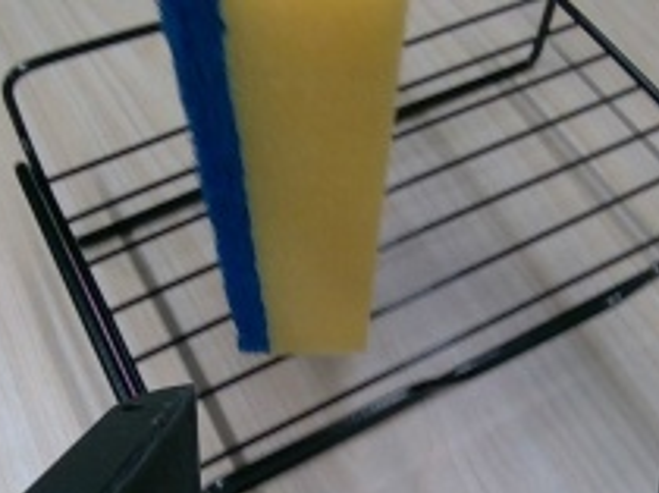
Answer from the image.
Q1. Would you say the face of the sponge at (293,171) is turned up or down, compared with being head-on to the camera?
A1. Down

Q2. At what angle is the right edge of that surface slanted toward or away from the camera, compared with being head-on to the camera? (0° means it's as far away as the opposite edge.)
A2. 4 degrees toward the camera

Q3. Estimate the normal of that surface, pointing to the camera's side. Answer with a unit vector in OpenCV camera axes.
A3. (-0.01, 0.79, -0.61)

